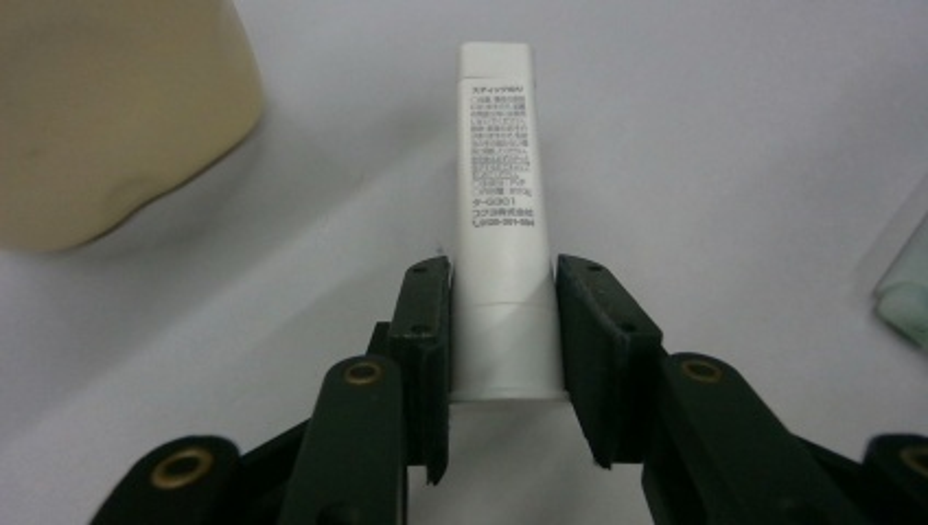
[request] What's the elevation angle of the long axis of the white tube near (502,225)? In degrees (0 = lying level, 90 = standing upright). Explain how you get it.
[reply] Ends: lower (510,399); upper (494,42)
Axis, upper to lower (right, down, forward): (0.01, 0.94, -0.34)
Up: (0.07, -0.40, -0.91)
Result: 4°
